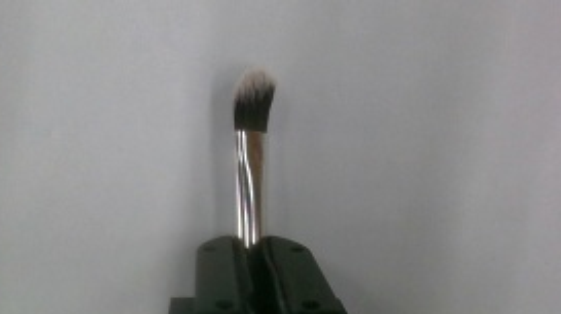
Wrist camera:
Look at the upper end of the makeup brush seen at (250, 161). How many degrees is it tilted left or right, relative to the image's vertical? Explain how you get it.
Ends: upper (252, 70); lower (247, 247)
Result: 1° right
